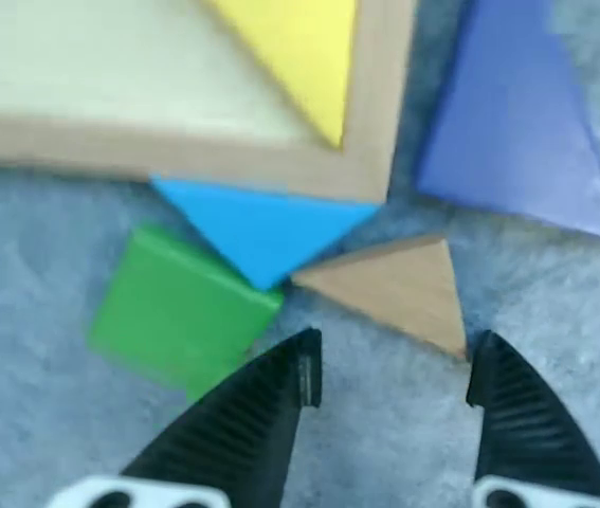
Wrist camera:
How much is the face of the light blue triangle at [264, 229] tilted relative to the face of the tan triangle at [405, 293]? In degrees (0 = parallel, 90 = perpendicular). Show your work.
Normal (right, down, forward): (-0.09, 0.41, -0.91)
Other normal: (-0.09, 0.46, -0.89)
Result: 3 degrees.
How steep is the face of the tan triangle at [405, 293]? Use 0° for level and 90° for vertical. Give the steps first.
Normal (right, down, forward): (-0.09, 0.46, -0.89)
Up: (-0.11, 0.43, -0.90)
Result: 2 degrees.
